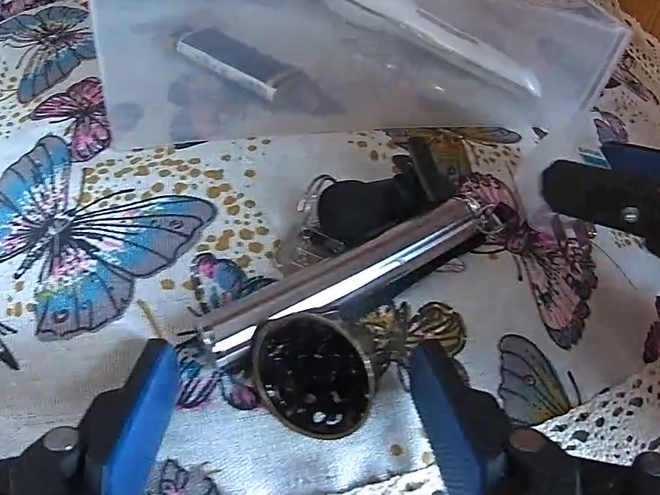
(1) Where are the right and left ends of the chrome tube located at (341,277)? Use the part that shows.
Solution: (482,211) and (198,337)
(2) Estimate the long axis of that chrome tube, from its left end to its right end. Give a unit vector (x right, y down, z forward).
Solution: (0.85, -0.35, 0.40)
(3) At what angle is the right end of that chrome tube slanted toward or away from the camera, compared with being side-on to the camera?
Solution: away by 27 deg
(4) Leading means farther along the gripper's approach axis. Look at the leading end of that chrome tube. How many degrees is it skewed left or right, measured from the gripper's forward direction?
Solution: right by 64 deg
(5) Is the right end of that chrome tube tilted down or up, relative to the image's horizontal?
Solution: up
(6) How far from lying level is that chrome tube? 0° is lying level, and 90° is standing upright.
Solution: 4 deg
